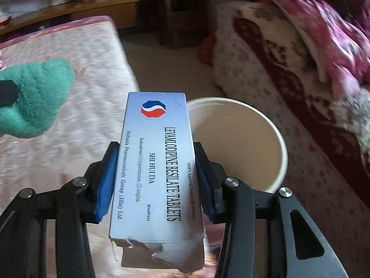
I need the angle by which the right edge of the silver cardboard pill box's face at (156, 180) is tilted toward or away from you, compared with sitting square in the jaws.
0 degrees

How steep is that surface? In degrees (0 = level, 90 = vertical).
2 degrees

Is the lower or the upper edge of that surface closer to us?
lower

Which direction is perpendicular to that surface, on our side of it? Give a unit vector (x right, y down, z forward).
x=0.12, y=-0.62, z=-0.77

